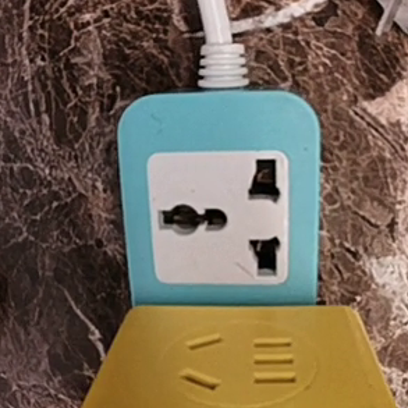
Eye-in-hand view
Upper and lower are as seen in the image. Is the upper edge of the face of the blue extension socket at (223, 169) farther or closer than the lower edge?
Closer.
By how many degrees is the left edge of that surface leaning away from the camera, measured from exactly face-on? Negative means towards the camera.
6
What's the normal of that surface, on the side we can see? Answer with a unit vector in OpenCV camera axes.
x=-0.15, y=0.25, z=-0.96
